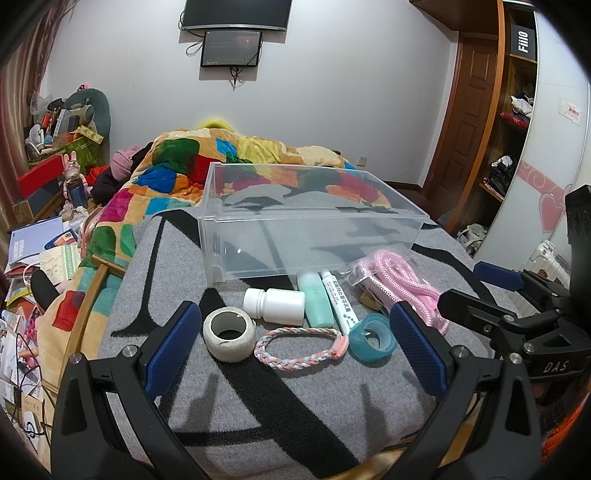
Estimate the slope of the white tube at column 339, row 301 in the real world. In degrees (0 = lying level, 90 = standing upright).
5°

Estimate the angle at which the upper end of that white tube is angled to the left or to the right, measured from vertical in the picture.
Left by 24°

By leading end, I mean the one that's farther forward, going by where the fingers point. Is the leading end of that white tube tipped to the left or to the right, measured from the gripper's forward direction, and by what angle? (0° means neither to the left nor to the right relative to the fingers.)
Left by 16°

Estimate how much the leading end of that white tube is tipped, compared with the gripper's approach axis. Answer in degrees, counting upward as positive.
26

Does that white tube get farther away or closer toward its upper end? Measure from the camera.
Farther away

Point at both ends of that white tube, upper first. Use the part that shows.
column 325, row 270 and column 353, row 333

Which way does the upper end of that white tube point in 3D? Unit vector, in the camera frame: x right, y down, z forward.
(-0.25, -0.64, 0.72)

